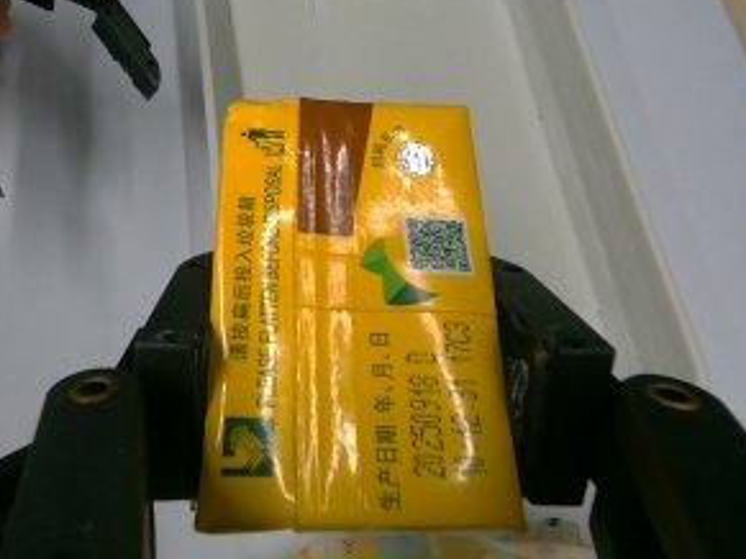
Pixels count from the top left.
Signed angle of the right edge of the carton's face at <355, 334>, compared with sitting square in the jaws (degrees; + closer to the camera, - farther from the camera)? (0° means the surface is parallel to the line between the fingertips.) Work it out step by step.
Normal (right, down, forward): x=0.14, y=-0.28, z=-0.95
Line between the fingertips: x=0.99, y=0.00, z=0.15
Result: 0
